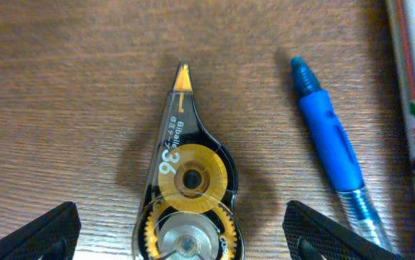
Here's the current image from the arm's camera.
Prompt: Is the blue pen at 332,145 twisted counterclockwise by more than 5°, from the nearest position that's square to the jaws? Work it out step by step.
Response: Ends: upper 295,57; lower 377,251
Axis, lower to upper (right, down, forward): [-0.36, -0.93, 0.04]
Fingers: [-0.08, -0.44, 0.90]
Result: Yes.

